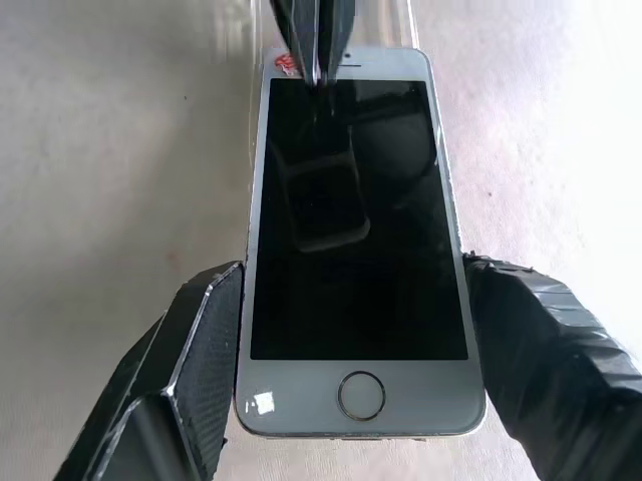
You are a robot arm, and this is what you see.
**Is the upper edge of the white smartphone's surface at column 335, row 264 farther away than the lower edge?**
yes

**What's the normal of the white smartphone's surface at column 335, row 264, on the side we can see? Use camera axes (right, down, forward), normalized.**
x=0.03, y=-0.40, z=-0.91

